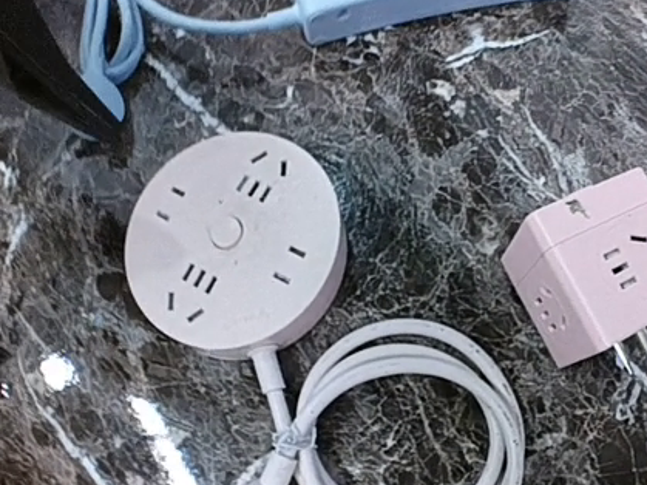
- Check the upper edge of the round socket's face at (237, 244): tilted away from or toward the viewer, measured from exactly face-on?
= away
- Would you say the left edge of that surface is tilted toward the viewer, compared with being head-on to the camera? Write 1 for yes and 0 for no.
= 0
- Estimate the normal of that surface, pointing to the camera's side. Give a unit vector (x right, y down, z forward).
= (-0.13, -0.34, -0.93)
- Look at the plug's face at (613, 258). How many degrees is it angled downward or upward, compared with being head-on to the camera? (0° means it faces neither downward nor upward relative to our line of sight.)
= up by 19°
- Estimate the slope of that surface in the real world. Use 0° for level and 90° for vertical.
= 1°
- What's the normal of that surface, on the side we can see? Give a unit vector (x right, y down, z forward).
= (-0.14, -0.34, -0.93)
